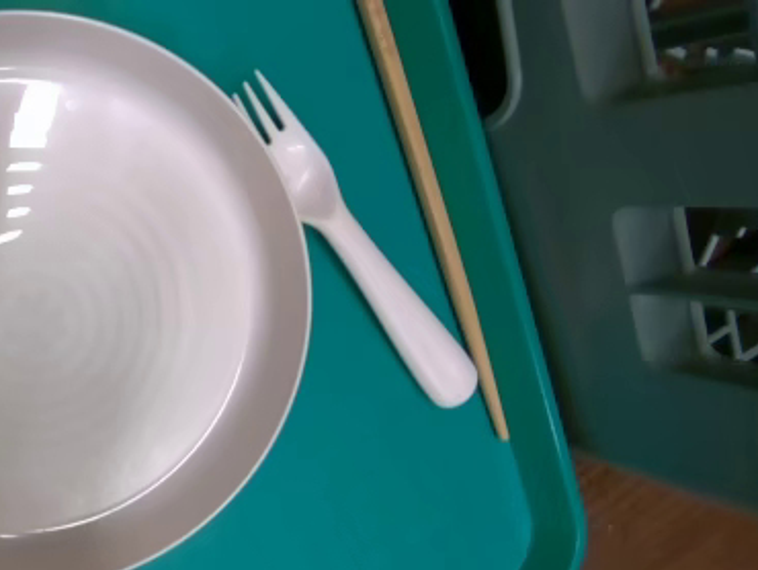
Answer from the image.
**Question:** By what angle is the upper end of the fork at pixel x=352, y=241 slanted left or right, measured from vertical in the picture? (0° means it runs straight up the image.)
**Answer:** Left by 34°

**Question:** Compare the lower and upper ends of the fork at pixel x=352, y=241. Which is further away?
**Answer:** Lower

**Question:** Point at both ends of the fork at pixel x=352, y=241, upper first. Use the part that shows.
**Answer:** x=244, y=83 and x=462, y=402

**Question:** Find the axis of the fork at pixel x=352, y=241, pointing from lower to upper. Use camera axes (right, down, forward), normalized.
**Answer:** x=-0.49, y=-0.74, z=-0.46

